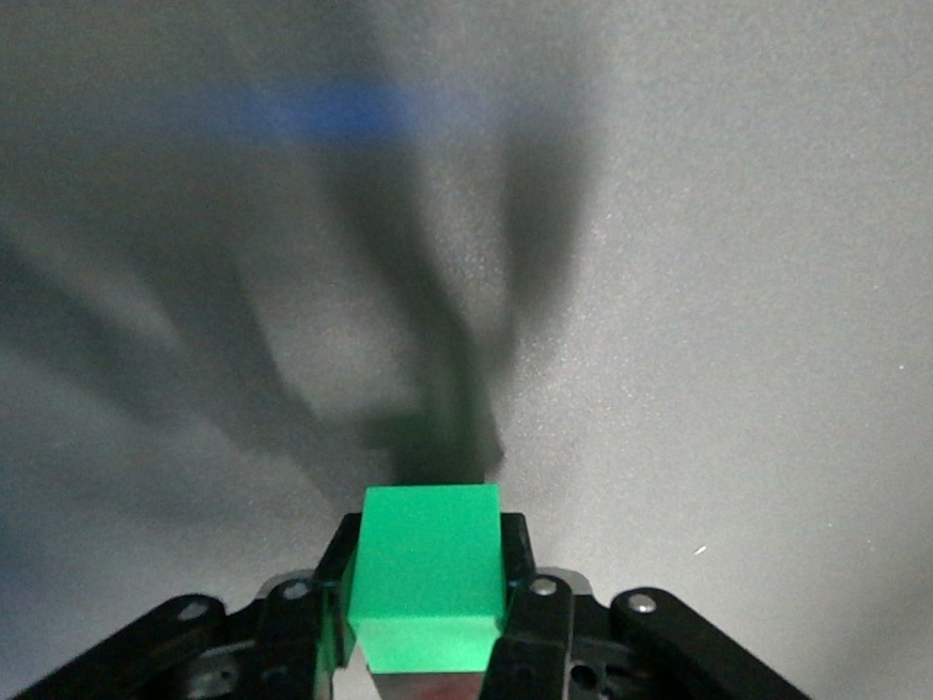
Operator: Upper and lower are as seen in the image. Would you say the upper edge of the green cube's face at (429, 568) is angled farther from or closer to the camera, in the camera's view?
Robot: Farther.
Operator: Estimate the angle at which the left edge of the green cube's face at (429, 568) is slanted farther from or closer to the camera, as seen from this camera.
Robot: Farther by 3°.
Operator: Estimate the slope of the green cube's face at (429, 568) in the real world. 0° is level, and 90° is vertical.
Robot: 86°.
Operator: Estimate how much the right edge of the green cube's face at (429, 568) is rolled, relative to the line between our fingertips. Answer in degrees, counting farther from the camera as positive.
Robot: 2
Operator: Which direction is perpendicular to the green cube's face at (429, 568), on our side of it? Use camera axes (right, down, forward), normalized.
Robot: (0.01, -0.73, -0.68)
